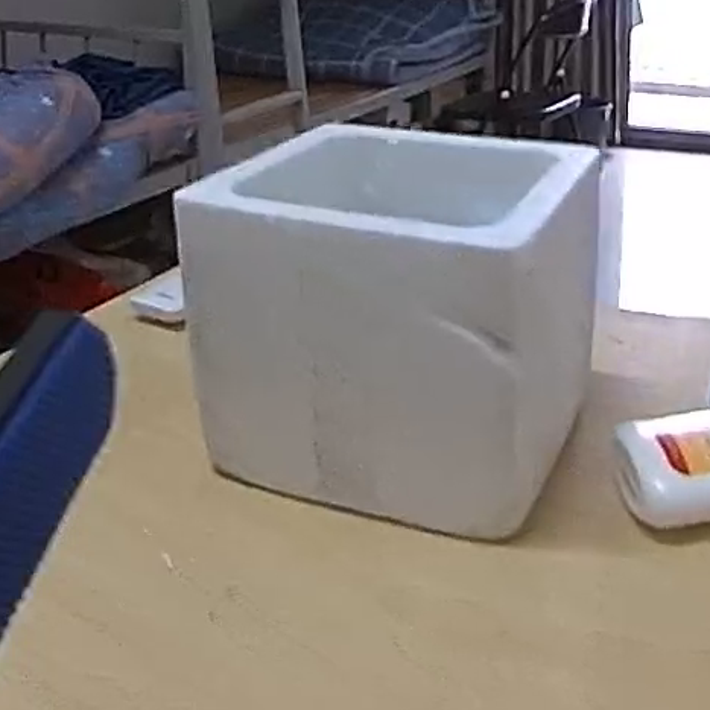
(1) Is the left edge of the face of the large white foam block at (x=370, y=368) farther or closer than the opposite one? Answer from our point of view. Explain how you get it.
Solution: Normal (right, down, forward): [-0.42, 0.44, -0.79]
Result: Farther.
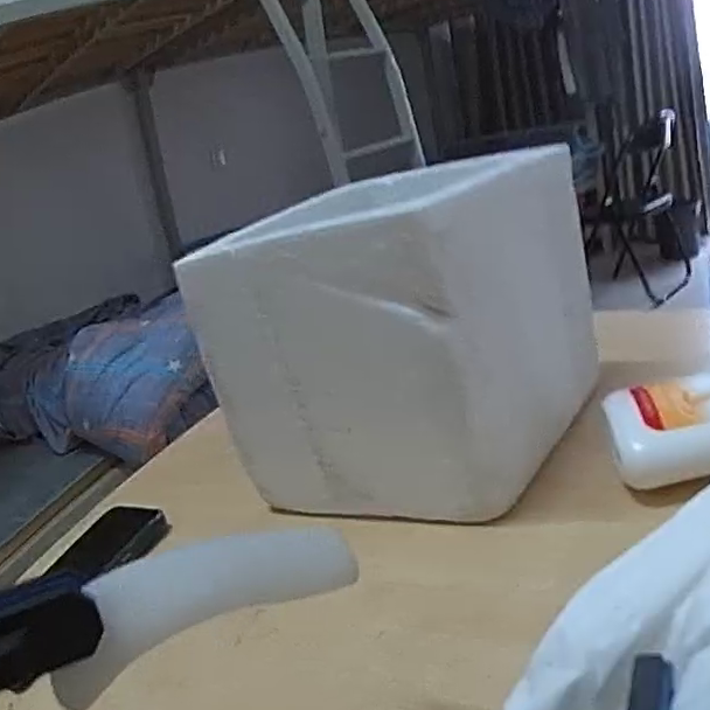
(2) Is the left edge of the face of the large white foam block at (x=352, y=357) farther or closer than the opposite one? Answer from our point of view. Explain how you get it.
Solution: Normal (right, down, forward): [-0.54, 0.42, -0.73]
Result: Farther.
